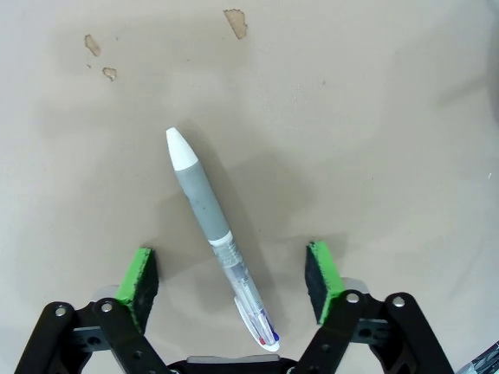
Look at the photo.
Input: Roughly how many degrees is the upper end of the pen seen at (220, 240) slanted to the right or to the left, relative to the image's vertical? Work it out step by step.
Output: Ends: upper (170, 128); lower (273, 351)
Result: to the left by 25 degrees
